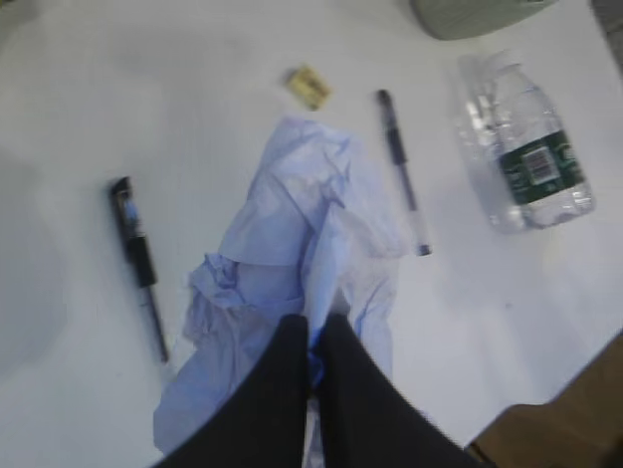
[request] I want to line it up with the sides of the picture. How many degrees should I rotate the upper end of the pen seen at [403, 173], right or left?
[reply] Turn it 16 degrees right.
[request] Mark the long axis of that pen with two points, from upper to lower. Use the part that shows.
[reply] [380, 90] and [426, 255]
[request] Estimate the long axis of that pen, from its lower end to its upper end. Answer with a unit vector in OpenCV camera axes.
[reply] (-0.26, -0.97, 0.04)
